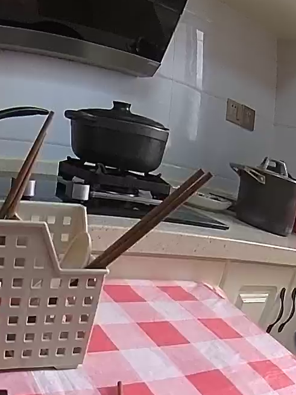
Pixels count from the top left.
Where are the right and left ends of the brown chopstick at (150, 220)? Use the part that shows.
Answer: (209, 170) and (90, 271)
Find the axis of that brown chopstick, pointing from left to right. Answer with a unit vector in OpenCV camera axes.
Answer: x=0.74, y=-0.65, z=-0.18
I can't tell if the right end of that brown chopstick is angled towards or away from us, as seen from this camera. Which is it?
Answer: Towards us
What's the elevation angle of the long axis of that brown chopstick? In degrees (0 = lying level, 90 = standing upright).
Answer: 53 degrees
